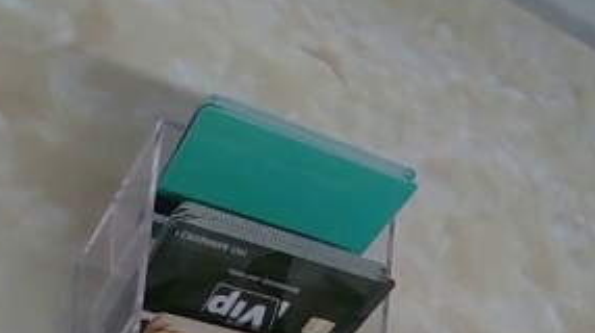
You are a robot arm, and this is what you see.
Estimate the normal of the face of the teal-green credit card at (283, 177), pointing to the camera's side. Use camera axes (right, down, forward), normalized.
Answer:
(0.29, 0.57, -0.77)
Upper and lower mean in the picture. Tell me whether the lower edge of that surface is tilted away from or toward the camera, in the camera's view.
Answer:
Away from the camera.
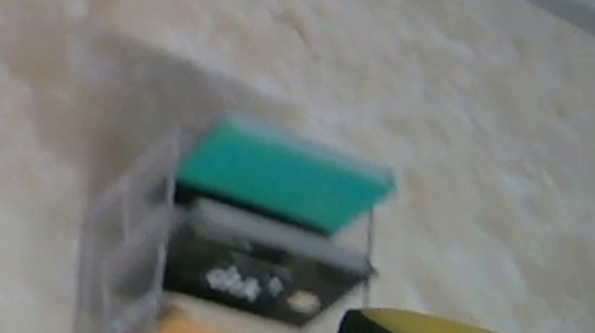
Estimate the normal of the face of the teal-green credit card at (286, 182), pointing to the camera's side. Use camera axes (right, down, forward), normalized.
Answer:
(0.31, 0.71, -0.63)
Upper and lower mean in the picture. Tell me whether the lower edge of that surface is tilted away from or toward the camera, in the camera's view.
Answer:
Away from the camera.
